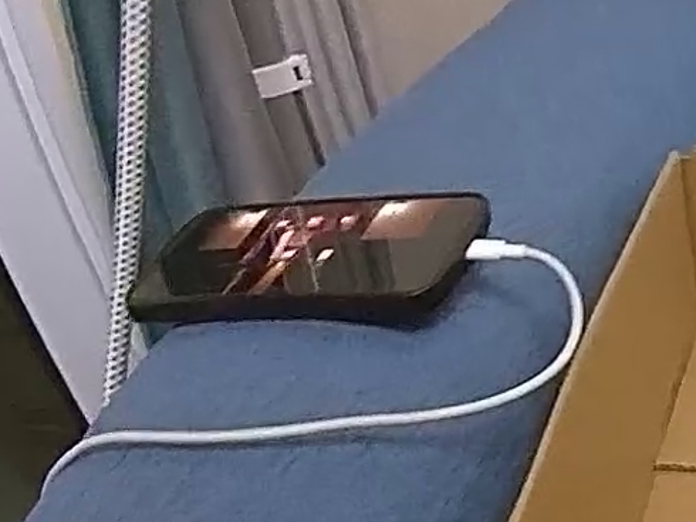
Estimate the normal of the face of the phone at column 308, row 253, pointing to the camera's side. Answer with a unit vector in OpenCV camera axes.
x=-0.28, y=-0.82, z=-0.49
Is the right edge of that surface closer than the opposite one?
Yes
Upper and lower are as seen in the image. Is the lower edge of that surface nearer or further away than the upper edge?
Nearer
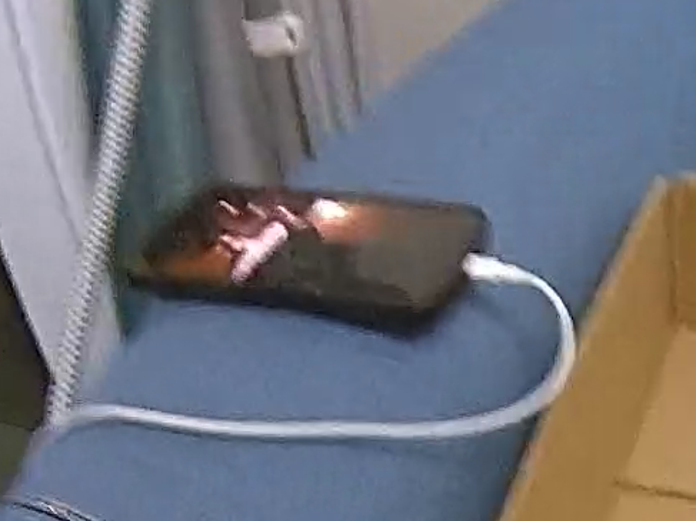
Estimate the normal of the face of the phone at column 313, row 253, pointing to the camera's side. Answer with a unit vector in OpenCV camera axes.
x=-0.17, y=-0.82, z=-0.55
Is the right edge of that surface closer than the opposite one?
Yes
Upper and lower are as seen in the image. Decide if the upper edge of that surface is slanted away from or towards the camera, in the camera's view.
Away from the camera
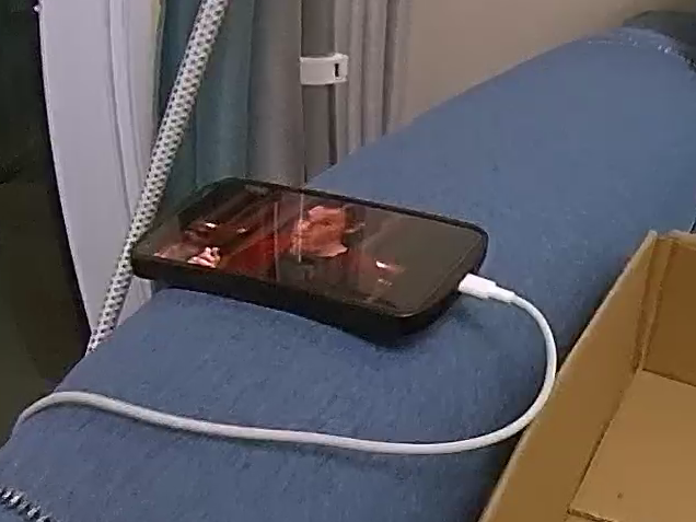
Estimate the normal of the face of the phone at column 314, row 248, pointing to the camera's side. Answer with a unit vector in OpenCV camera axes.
x=-0.05, y=-0.84, z=-0.53
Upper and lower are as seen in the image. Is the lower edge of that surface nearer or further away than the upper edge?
Nearer
